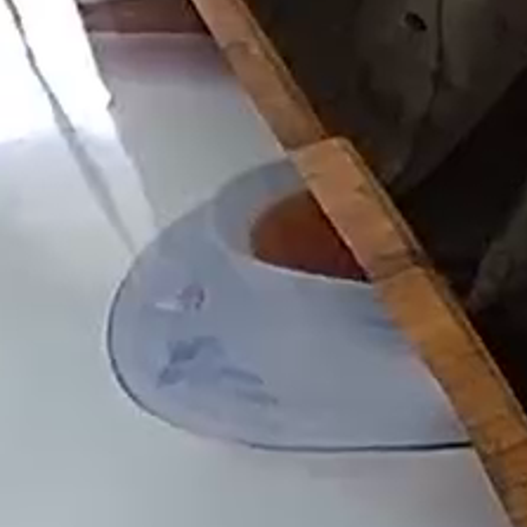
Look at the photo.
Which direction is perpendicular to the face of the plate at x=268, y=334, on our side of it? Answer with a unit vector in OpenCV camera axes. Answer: x=-0.07, y=-0.67, z=-0.74
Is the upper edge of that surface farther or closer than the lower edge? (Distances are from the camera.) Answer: Farther.
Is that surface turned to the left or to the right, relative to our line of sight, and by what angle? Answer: Left by 4°.
